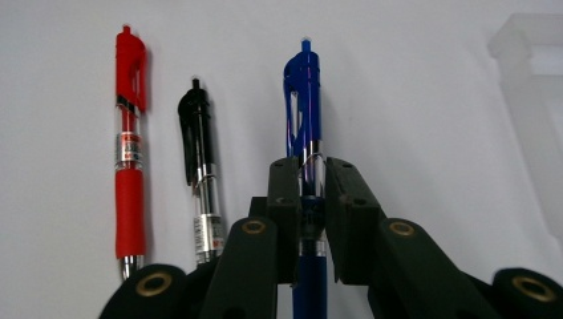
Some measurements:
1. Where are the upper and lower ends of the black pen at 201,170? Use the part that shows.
190,79 and 211,262
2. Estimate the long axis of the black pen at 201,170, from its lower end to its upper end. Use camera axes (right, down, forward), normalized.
[-0.21, -0.90, 0.39]
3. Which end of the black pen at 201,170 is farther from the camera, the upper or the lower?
upper
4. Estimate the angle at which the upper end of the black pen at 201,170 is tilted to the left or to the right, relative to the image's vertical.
7 degrees left
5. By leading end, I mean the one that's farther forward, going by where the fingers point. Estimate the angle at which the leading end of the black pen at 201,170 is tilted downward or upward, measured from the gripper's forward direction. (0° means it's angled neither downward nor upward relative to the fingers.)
49 degrees up
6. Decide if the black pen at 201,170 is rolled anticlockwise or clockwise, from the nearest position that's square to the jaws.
anticlockwise
